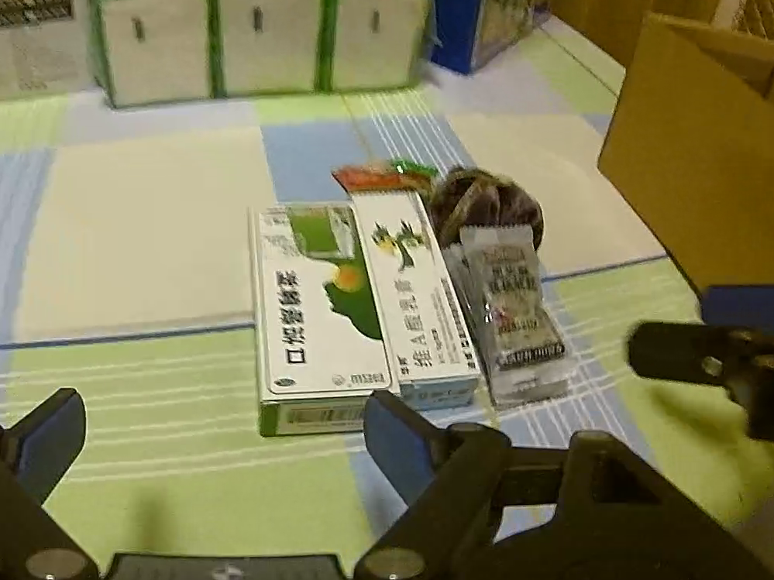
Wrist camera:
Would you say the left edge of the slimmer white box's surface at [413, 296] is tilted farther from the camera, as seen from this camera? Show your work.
Normal (right, down, forward): x=0.19, y=-0.65, z=-0.73
Result: No

